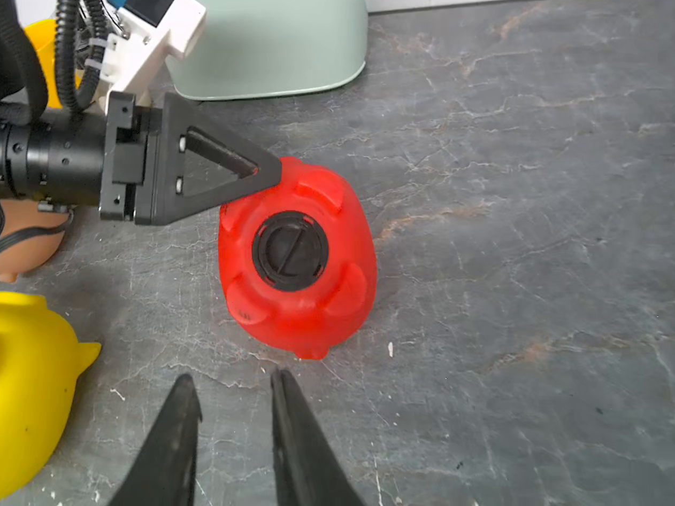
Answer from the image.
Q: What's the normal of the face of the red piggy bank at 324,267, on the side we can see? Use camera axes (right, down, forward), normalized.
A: (0.02, -0.24, -0.97)
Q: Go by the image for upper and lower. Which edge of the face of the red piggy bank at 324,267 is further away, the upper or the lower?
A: the upper edge
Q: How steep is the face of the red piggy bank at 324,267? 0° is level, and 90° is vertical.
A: 13°
